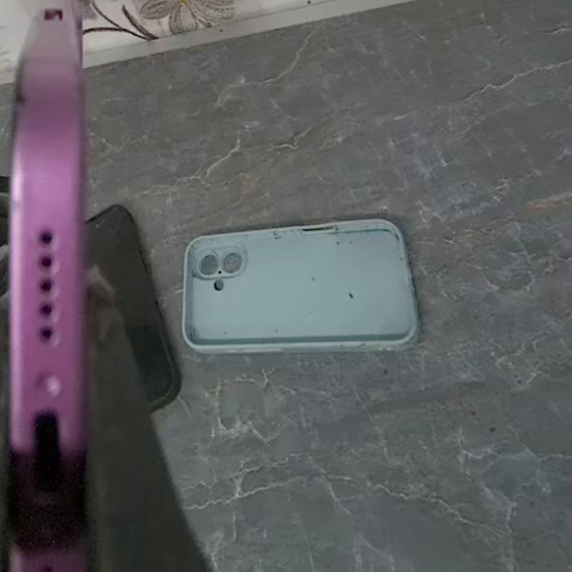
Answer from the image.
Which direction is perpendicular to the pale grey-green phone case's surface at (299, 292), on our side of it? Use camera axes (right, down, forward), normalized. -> [-0.32, -0.38, -0.87]
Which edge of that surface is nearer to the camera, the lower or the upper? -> Lower.
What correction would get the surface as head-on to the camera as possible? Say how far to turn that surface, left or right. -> Turn it 19 degrees right.
